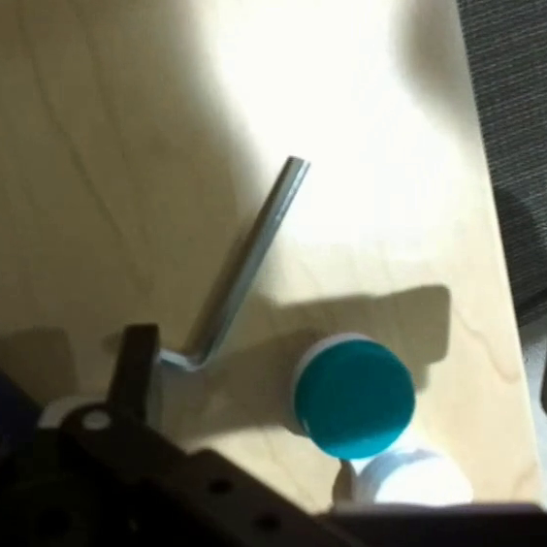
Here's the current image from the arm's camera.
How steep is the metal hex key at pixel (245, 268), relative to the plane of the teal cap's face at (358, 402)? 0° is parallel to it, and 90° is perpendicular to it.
0°
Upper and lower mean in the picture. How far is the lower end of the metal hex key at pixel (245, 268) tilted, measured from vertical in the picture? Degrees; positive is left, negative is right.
27
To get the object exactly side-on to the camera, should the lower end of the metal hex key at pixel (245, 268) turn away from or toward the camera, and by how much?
turn it 6° toward the camera
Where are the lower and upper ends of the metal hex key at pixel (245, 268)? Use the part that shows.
(190, 377) and (301, 158)
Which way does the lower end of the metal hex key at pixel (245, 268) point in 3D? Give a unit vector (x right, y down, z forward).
x=-0.45, y=0.89, z=0.10
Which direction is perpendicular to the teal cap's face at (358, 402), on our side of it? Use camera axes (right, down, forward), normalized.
x=0.16, y=0.19, z=-0.97
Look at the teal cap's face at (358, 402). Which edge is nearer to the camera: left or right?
left
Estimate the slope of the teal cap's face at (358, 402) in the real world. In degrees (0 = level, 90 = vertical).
8°
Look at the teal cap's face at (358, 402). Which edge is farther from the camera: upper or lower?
lower
